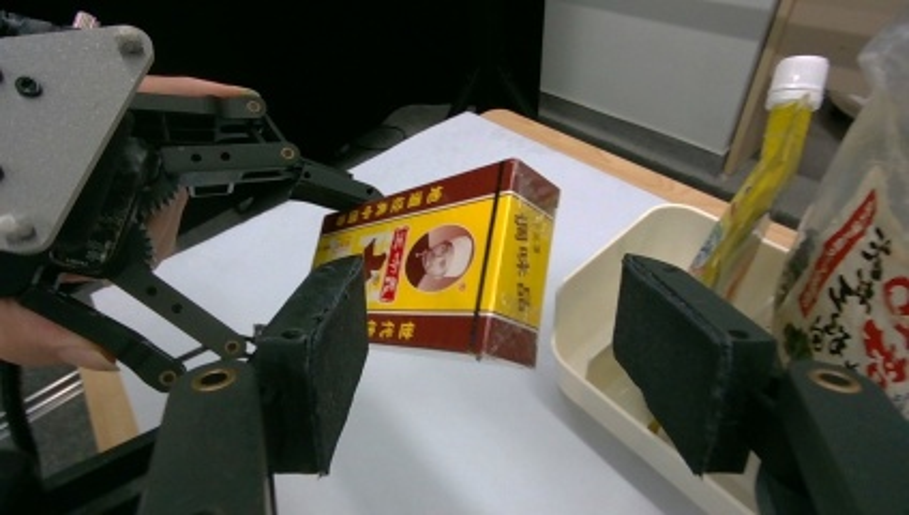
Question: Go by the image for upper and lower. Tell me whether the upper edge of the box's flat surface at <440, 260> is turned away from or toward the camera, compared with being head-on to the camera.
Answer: away

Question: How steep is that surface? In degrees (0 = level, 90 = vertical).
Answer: 43°

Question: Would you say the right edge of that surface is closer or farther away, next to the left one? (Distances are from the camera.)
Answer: closer

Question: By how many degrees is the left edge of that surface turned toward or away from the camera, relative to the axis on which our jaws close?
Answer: away by 46°

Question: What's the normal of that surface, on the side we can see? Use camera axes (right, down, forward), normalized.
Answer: x=-0.71, y=-0.30, z=-0.63

